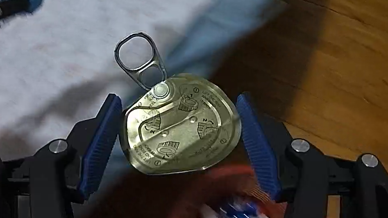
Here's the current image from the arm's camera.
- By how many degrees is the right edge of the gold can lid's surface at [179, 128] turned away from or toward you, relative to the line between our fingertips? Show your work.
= Normal (right, down, forward): [-0.05, -0.37, -0.93]
Line between the fingertips: [1.00, -0.01, 0.06]
Result: 6 deg toward me
